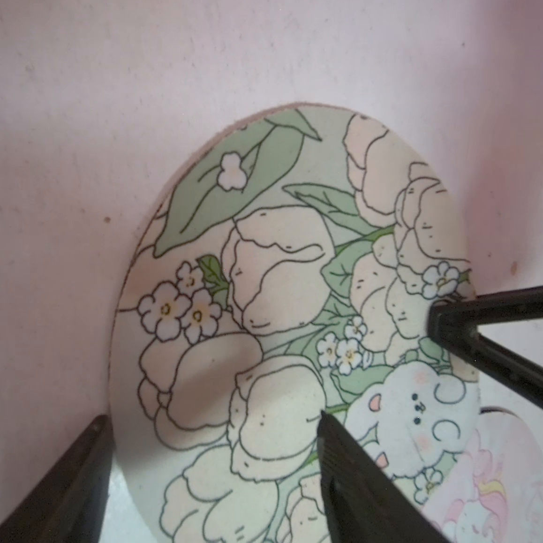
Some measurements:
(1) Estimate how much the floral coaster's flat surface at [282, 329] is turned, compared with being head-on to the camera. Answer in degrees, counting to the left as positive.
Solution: -36
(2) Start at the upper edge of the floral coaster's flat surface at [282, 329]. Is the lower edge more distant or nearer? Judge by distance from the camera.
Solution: more distant
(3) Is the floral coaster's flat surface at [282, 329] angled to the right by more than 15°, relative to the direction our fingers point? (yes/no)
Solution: yes
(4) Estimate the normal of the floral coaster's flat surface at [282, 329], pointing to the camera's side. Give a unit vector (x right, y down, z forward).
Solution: x=0.54, y=0.11, z=-0.83
